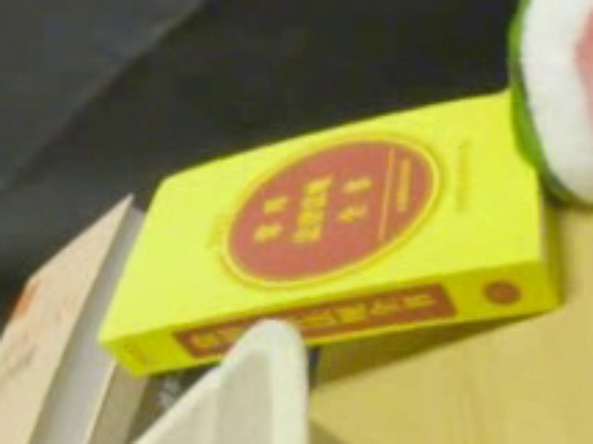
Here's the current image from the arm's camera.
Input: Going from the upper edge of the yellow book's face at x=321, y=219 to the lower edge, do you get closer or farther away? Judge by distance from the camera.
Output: Closer
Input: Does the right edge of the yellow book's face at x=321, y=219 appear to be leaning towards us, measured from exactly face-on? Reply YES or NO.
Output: YES
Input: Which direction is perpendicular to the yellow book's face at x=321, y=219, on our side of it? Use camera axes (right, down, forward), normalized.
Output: x=-0.46, y=-0.68, z=-0.57
